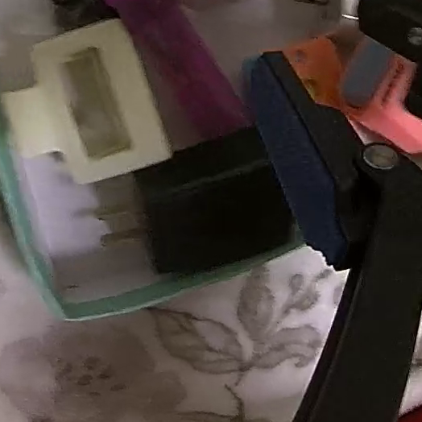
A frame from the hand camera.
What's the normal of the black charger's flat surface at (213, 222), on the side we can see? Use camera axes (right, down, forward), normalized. (0.30, 0.52, -0.80)
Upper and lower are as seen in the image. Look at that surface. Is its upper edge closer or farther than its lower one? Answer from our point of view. Closer
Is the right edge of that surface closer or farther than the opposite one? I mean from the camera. Farther
